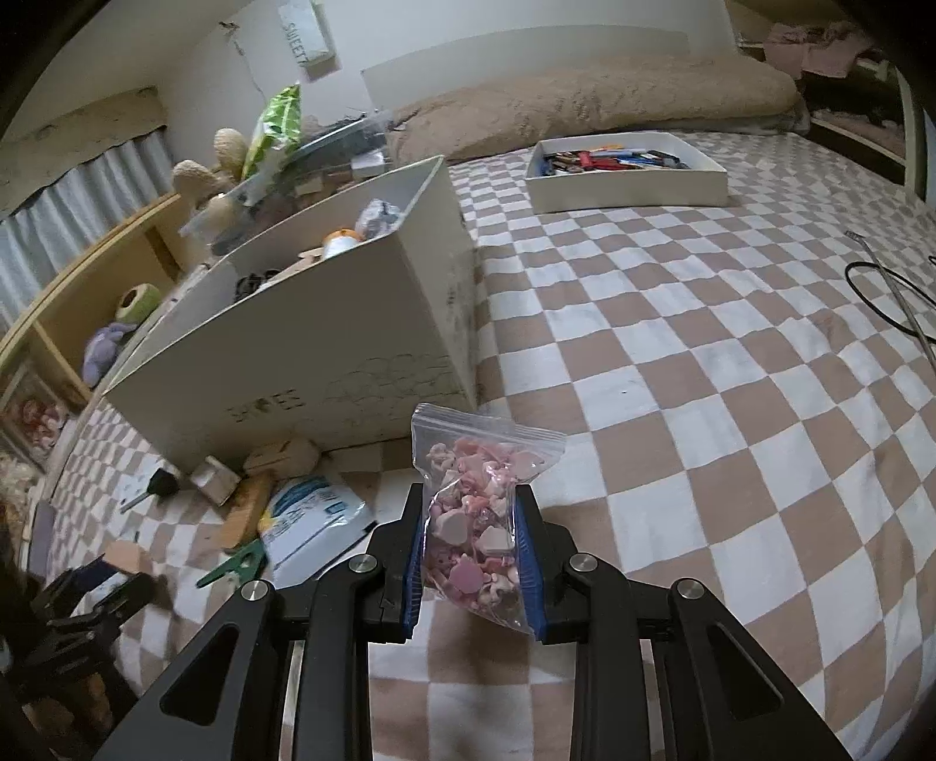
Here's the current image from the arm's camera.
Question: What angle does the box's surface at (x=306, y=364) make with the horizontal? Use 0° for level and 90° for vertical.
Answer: 90 degrees

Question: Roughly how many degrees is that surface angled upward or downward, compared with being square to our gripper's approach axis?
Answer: 31 degrees down

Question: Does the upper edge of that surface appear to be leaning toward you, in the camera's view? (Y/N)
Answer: Y

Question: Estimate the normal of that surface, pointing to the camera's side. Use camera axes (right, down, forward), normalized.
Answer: (0.00, 0.67, -0.74)

